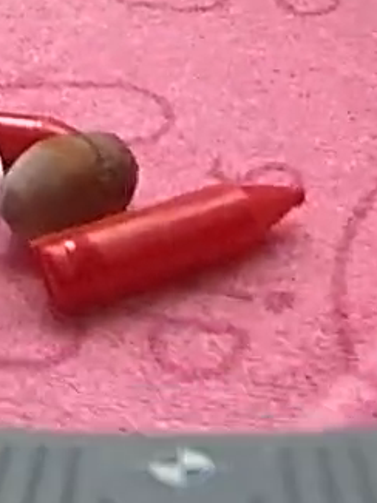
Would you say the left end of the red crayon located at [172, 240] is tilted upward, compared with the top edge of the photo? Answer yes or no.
no
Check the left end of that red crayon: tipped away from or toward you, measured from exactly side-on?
toward
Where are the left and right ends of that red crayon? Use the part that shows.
[39, 284] and [304, 194]
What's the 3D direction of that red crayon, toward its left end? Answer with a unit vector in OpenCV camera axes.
x=-0.89, y=0.32, z=-0.32
